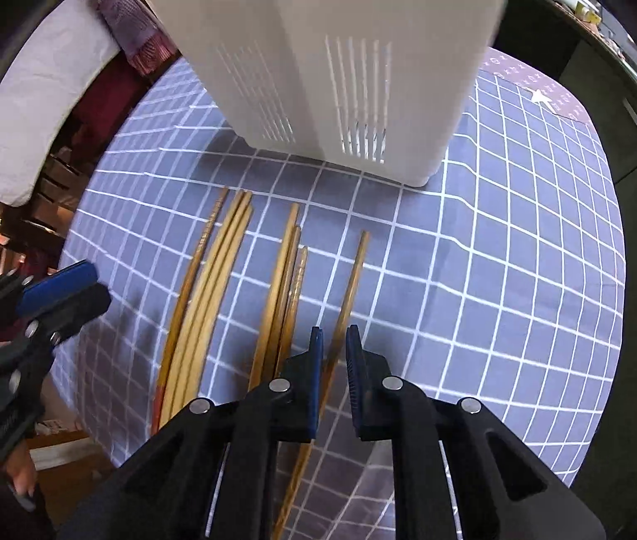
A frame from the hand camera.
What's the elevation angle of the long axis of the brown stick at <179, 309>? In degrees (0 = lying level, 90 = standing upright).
1 deg.
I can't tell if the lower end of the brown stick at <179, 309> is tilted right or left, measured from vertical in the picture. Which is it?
Left.
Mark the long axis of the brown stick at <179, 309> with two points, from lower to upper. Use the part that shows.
<155, 435> and <227, 187>
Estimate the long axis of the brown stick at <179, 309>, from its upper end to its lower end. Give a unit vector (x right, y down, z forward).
(-0.32, 0.93, -0.17)
